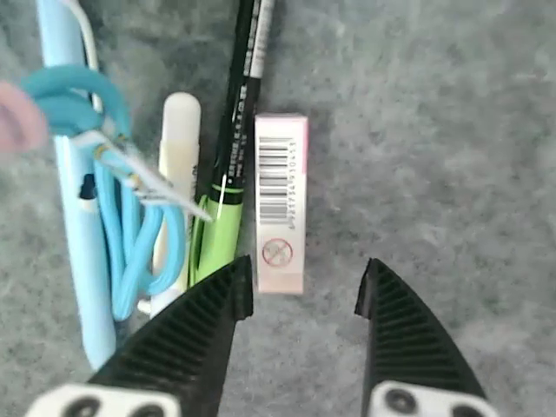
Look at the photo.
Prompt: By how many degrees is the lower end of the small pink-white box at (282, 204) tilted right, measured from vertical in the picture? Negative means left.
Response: 0

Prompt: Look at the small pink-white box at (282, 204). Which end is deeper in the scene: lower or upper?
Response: lower

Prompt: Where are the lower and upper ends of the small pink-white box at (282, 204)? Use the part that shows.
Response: (281, 294) and (282, 114)

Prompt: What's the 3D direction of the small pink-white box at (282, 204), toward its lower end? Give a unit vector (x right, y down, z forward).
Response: x=0.00, y=0.95, z=0.30

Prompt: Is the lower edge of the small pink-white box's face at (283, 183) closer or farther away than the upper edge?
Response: farther away

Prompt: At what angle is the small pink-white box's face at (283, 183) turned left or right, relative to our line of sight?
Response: 5 degrees right

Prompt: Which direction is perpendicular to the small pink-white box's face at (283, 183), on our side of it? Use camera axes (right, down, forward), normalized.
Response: x=0.07, y=0.31, z=-0.95

